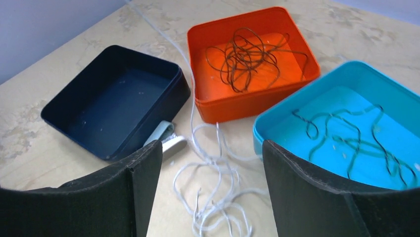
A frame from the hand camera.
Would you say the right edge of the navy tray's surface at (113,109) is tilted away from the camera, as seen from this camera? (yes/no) No
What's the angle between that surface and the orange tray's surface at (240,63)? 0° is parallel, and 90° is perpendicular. 0°
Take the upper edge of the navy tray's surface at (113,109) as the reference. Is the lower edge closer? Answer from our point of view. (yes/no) Yes
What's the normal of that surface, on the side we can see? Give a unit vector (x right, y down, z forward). (-0.19, -0.52, -0.83)
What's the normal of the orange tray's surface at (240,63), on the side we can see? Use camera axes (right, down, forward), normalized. (-0.19, -0.52, -0.83)
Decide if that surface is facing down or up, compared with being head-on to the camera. Up
